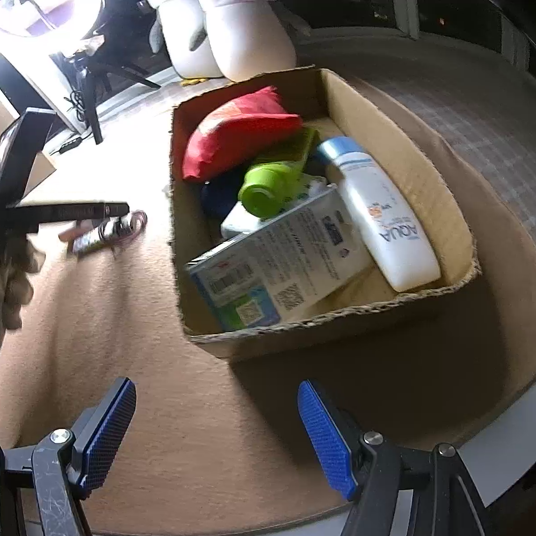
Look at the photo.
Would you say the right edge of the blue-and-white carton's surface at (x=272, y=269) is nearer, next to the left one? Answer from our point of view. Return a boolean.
False
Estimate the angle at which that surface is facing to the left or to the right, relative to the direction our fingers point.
To the right by 3 degrees.
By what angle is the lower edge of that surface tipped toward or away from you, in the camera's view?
Away from me by 3 degrees.
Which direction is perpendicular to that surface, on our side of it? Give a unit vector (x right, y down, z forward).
[0.24, 0.05, -0.97]
